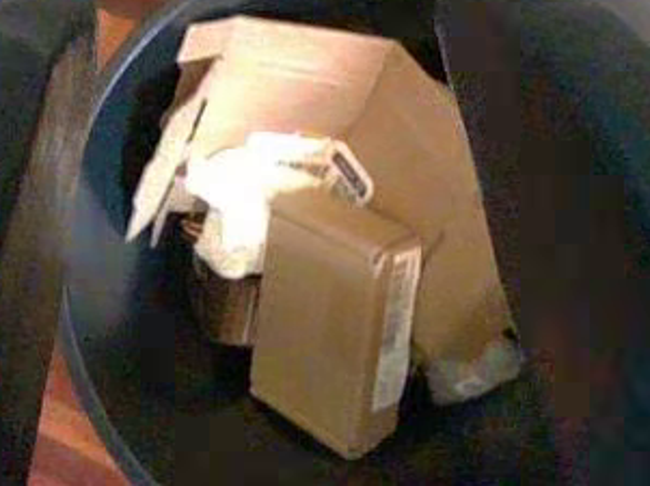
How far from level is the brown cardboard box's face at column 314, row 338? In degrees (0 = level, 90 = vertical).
20°
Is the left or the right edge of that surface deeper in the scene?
Left
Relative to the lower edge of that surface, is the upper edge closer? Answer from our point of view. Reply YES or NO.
YES
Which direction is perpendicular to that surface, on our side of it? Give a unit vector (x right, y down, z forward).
x=-0.41, y=0.09, z=-0.91
